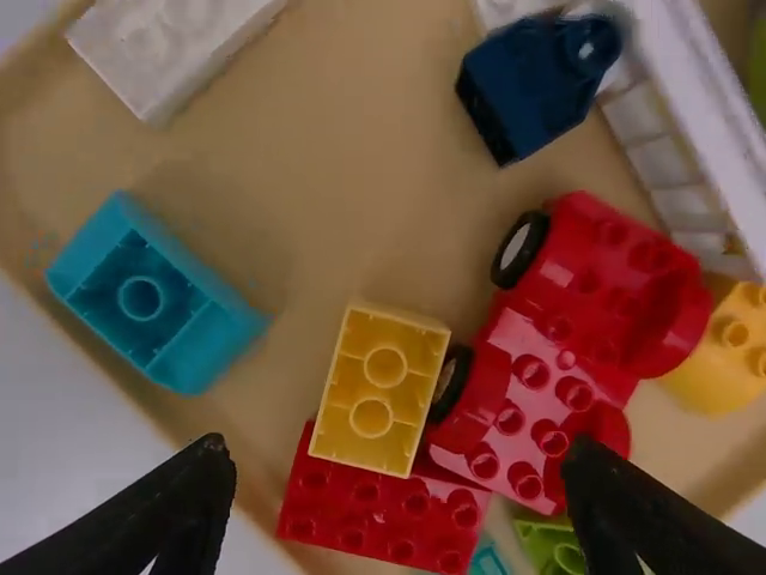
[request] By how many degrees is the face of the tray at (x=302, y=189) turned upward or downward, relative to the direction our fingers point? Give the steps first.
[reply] Normal (right, down, forward): (0.02, 0.09, -1.00)
Fingers: (0.02, -0.43, 0.90)
Result: Up by 20 degrees
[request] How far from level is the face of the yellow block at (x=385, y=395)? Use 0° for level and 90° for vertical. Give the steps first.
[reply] Normal (right, down, forward): (-0.03, 0.07, -1.00)
Up: (0.02, 0.09, -1.00)
Result: 3 degrees
